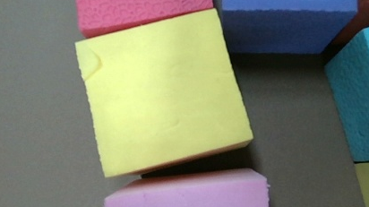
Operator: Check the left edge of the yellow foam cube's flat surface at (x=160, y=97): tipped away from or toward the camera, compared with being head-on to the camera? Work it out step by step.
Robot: Normal (right, down, forward): [-0.10, -0.18, -0.98]
Result: away from the camera
